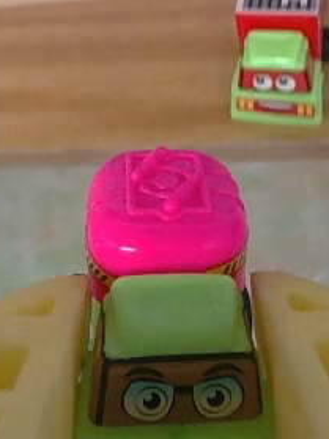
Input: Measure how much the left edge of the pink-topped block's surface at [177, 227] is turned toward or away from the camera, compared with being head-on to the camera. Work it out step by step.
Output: Normal (right, down, forward): [0.00, -0.66, -0.75]
Result: toward the camera by 1°
